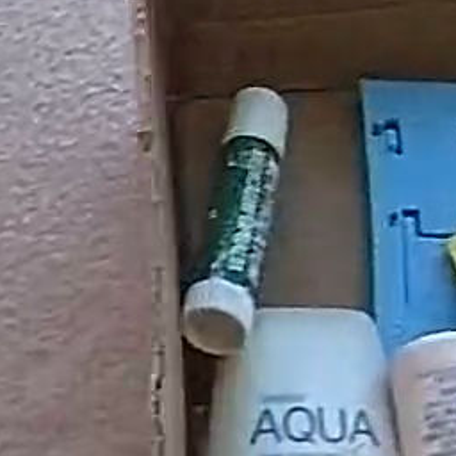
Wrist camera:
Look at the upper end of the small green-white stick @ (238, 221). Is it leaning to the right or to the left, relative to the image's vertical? To the right.
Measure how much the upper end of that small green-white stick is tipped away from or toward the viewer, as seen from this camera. 43 degrees away from the viewer.
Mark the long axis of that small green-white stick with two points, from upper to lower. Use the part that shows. (264, 88) and (206, 354)
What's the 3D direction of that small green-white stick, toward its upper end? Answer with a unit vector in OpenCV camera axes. x=0.18, y=-0.72, z=0.67
